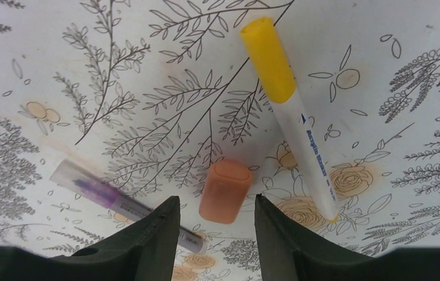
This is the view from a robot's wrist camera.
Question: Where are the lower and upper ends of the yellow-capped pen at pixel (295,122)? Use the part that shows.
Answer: (333,221) and (254,19)

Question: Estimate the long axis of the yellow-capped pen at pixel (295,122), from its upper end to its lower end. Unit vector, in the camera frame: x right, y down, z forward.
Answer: x=0.46, y=0.72, z=0.52

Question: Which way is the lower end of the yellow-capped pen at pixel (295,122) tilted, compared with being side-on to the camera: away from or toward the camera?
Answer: Away

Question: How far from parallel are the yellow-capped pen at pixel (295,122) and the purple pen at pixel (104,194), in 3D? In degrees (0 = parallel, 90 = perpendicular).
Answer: 20 degrees

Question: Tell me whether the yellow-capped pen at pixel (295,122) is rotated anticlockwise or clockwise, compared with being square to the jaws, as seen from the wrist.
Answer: Anticlockwise

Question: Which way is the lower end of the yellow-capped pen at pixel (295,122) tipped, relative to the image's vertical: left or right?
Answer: Right

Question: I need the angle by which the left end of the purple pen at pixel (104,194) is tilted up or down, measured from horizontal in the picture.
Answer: 28 degrees up

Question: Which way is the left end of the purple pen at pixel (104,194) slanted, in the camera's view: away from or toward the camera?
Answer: Toward

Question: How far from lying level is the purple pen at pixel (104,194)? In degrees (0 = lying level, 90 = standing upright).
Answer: 0 degrees

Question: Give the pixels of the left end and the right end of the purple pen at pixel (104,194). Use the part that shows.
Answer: (56,168) and (148,217)

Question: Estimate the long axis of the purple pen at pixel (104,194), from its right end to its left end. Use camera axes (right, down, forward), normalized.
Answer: x=-0.73, y=-0.57, z=-0.38

